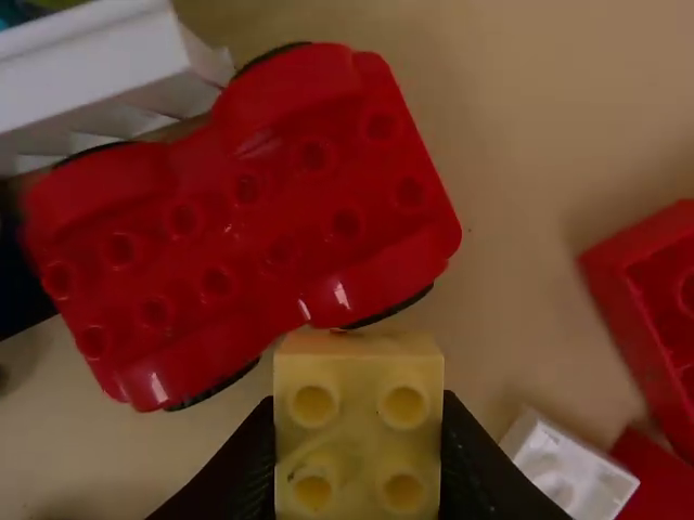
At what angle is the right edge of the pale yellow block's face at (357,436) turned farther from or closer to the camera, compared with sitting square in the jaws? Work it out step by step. Normal (right, down, forward): x=0.00, y=-0.06, z=-1.00
Line between the fingertips: x=1.00, y=-0.01, z=-0.03
Result: farther by 2 degrees
